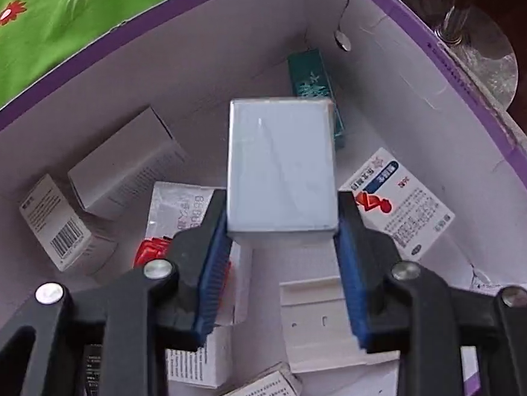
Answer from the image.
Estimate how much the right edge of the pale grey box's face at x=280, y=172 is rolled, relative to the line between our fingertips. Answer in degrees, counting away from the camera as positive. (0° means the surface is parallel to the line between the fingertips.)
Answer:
-4
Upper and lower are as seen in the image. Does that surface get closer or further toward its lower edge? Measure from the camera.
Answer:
closer
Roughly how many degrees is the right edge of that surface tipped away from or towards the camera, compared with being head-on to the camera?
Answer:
4° towards the camera
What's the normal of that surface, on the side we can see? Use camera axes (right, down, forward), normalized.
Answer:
[-0.11, -0.17, -0.98]
